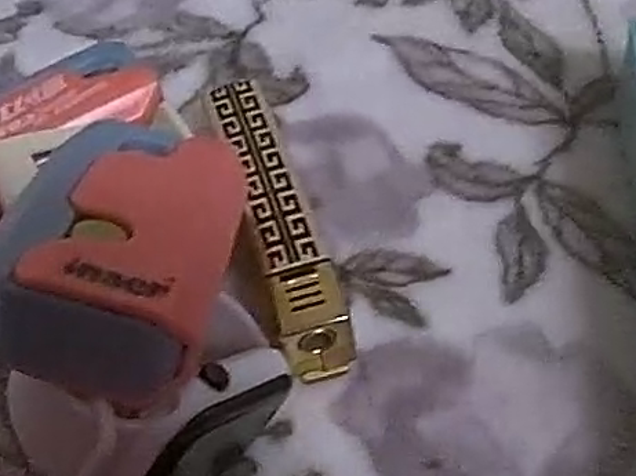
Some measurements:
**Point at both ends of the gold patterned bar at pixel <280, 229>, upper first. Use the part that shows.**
<232, 79> and <323, 382>

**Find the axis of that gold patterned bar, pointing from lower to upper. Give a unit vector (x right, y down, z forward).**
(-0.24, -0.76, 0.60)

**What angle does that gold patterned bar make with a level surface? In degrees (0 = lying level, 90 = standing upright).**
2°

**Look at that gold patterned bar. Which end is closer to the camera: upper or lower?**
the lower end

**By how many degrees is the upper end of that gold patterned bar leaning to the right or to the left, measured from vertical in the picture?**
17° to the left

